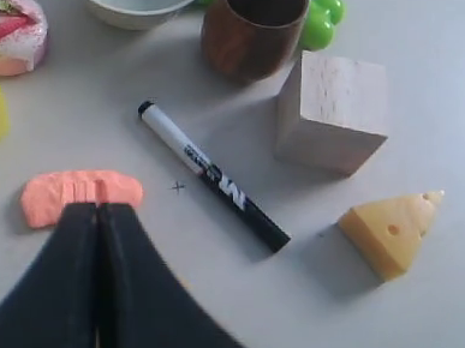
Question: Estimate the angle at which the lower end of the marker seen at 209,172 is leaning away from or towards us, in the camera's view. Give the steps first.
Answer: Ends: lower 282,246; upper 141,104
Axis, upper to lower (right, down, forward): (0.70, 0.70, -0.15)
Result: Towards us by 10 deg

